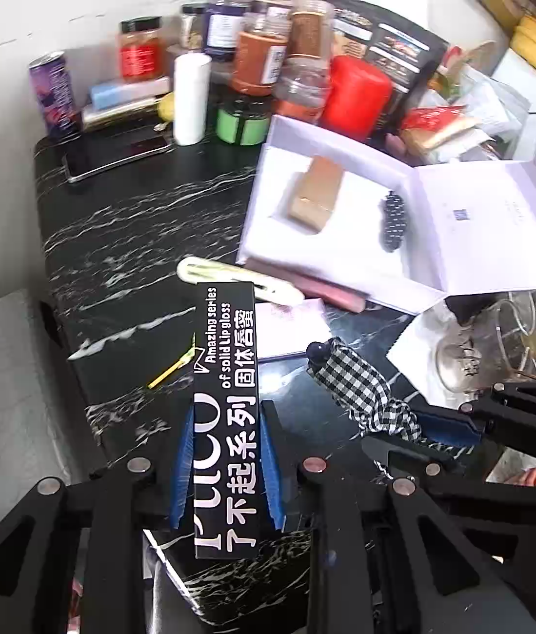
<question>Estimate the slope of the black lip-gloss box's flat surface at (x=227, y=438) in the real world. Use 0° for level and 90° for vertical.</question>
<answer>6°</answer>
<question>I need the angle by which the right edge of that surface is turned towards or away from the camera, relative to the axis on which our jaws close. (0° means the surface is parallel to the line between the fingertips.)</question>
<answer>0°</answer>
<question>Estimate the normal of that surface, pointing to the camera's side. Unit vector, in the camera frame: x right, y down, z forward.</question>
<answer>(0.15, -0.35, -0.93)</answer>
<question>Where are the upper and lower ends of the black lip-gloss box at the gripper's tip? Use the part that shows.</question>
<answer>(x=225, y=282) and (x=224, y=558)</answer>
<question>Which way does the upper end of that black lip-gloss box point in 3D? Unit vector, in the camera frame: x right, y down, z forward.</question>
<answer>(-0.04, -0.94, 0.35)</answer>
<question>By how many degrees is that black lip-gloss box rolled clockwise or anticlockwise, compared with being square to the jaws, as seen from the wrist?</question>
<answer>0°</answer>
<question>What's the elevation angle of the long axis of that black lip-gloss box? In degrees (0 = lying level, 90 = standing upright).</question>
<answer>1°</answer>
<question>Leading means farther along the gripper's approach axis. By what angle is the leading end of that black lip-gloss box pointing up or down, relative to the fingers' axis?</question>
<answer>up by 56°</answer>
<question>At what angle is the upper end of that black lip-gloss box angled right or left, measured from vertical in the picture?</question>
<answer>0°</answer>
